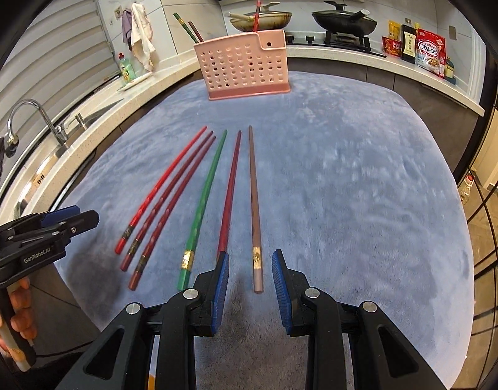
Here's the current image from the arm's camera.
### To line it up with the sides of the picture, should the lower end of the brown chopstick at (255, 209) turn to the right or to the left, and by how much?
turn it 3° to the left

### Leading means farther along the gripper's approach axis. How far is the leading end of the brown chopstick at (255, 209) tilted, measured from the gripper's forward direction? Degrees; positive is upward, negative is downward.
39

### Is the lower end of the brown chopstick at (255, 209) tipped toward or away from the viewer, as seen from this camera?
toward the viewer

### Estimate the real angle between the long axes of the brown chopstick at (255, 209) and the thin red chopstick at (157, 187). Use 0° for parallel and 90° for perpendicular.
22°

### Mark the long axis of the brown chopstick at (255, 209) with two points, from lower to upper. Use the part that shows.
(259, 293) and (250, 125)

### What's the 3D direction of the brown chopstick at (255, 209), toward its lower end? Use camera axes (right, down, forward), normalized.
x=0.02, y=0.76, z=-0.65

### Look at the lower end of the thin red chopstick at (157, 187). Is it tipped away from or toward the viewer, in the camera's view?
toward the viewer

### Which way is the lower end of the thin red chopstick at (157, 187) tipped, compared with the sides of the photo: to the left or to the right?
to the left

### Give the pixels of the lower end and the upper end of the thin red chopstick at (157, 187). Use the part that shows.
(116, 253) and (206, 126)

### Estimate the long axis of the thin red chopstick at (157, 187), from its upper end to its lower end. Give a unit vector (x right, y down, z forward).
x=-0.34, y=0.76, z=-0.56

